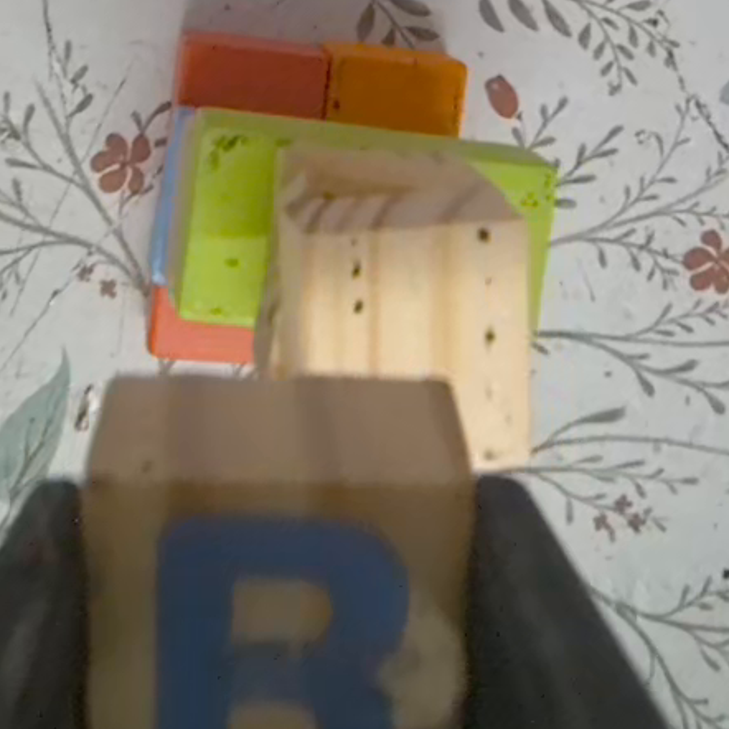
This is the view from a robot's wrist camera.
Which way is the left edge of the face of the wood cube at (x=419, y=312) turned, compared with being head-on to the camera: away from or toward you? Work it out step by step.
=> Normal (right, down, forward): [0.22, 0.41, -0.89]
Result: toward me
